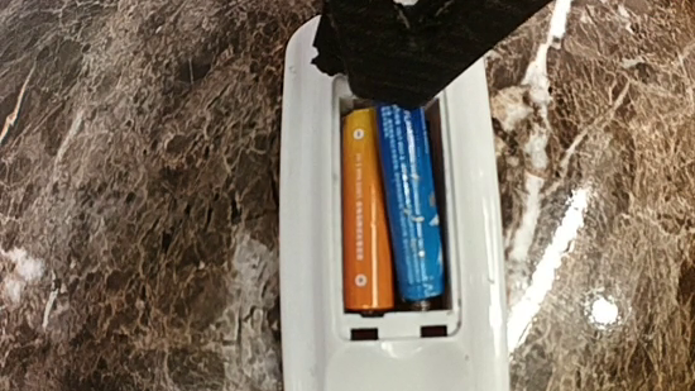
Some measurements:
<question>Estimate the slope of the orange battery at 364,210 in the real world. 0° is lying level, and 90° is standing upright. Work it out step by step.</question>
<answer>Ends: upper 358,109; lower 371,311
Axis, lower to upper (right, down, forward): (-0.05, -0.97, 0.23)
Up: (-0.03, -0.25, -0.97)
Result: 1°.</answer>
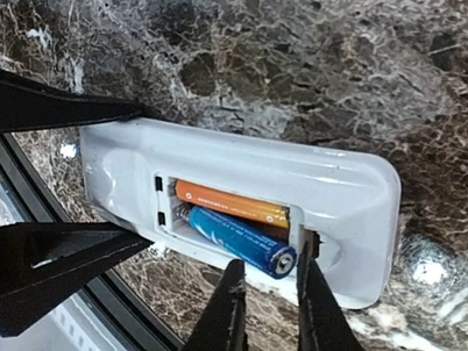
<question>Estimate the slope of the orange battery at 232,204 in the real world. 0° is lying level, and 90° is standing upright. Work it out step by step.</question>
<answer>Ends: left 175,188; right 290,219
Axis, right to left (right, down, forward): (-0.82, -0.18, 0.53)
Up: (-0.56, 0.30, -0.77)
Result: 0°.</answer>
